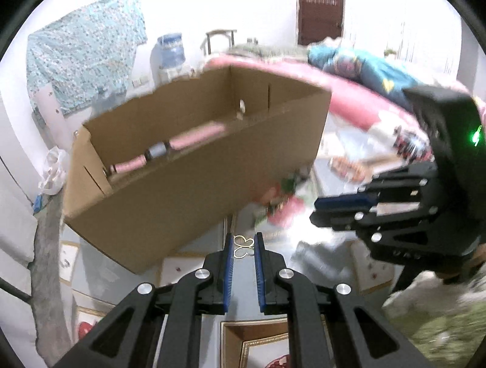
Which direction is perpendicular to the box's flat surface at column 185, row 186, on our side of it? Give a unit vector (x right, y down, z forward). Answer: [0.61, 0.60, -0.52]
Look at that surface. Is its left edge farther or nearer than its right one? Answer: Nearer.
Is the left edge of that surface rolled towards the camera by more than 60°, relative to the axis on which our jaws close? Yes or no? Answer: No.
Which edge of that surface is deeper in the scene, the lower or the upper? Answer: The lower edge.
